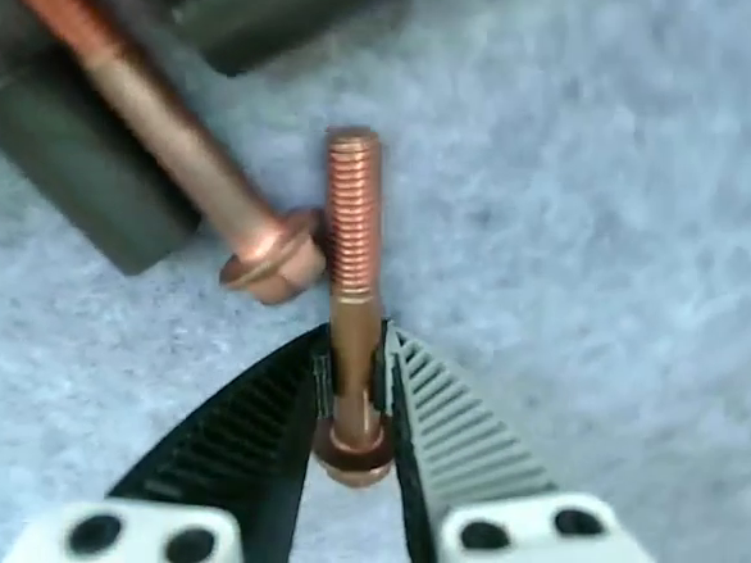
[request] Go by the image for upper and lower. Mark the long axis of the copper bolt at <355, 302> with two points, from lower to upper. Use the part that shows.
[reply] <355, 486> and <356, 127>
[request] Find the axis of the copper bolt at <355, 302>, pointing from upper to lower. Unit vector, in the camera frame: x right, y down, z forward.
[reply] [-0.02, 0.83, 0.56]
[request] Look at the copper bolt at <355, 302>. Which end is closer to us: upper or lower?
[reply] Upper.
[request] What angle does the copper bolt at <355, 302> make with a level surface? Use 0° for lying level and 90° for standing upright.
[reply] 2 degrees.
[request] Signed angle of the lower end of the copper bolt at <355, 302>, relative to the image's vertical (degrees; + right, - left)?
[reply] 0
